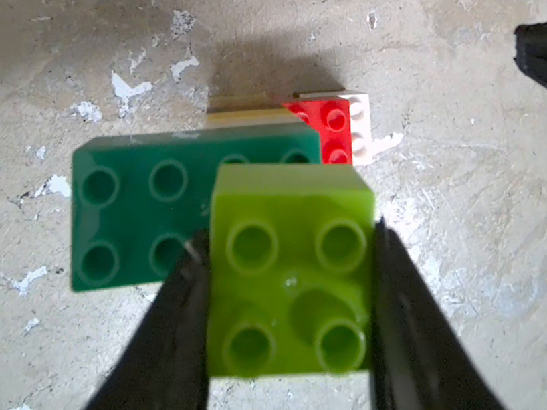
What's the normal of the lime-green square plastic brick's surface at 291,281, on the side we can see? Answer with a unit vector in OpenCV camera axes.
[0.01, 0.29, -0.96]
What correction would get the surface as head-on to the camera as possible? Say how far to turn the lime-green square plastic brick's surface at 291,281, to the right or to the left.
turn it 3 degrees to the left
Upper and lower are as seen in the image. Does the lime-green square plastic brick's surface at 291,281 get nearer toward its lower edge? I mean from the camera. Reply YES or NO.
NO
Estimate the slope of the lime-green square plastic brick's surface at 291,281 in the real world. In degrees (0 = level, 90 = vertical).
7 degrees
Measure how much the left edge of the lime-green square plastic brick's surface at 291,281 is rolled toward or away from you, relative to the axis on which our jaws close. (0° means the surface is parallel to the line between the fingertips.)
3 degrees toward me
